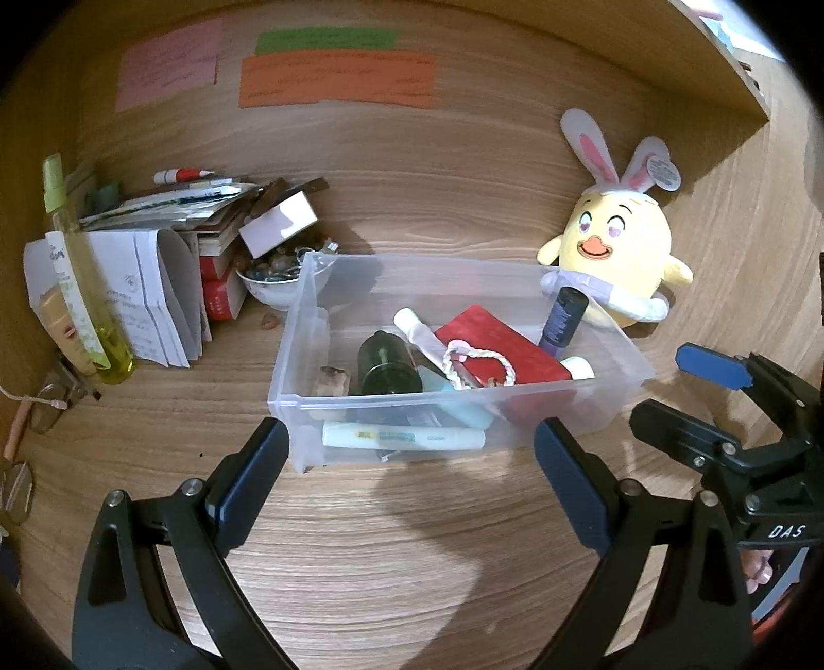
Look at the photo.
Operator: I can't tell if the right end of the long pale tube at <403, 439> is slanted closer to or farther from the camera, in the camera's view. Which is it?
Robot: Farther
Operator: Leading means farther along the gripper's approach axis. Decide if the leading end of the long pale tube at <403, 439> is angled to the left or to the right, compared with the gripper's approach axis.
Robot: Right
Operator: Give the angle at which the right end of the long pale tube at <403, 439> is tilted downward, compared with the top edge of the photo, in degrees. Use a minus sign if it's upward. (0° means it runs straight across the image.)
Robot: 3
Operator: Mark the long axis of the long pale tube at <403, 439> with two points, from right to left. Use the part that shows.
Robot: <485, 440> and <322, 433>
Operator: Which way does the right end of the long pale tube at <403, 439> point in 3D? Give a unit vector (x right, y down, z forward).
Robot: (0.92, 0.16, 0.35)
